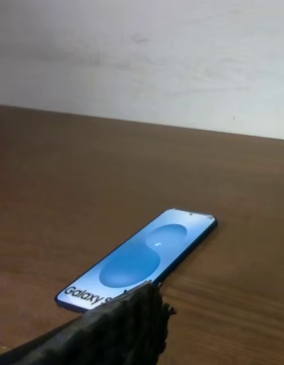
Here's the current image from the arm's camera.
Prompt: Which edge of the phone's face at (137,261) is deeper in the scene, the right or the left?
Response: the left edge

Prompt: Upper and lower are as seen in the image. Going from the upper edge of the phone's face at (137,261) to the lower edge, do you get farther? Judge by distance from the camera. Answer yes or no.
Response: no

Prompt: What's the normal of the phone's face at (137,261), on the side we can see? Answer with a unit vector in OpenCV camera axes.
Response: [-0.21, -0.87, -0.44]

